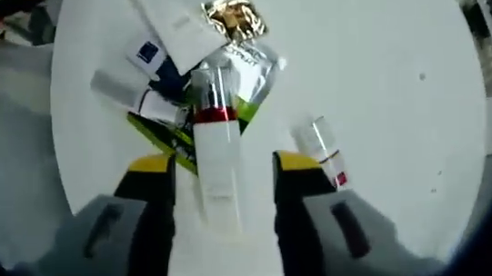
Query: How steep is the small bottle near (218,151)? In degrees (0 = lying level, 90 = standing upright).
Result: 1°
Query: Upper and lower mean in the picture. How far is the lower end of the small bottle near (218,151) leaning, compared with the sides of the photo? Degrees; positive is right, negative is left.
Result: 4
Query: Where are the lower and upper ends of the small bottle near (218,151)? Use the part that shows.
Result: (225,236) and (213,64)
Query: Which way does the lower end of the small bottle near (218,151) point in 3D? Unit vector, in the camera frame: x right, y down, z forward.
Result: [0.08, 1.00, 0.05]
